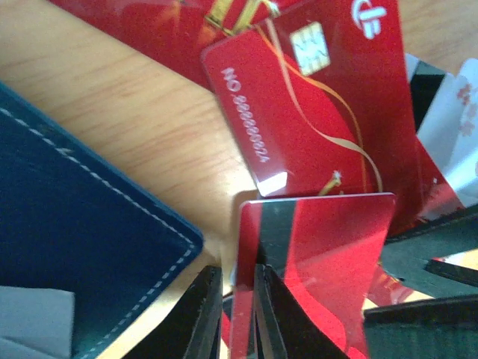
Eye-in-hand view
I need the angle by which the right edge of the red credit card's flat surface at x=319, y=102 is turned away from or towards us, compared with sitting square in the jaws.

16° away

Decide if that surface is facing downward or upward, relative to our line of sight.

Down

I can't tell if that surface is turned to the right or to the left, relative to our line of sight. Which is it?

Right

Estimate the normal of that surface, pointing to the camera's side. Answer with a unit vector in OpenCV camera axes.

x=0.27, y=0.38, z=-0.88

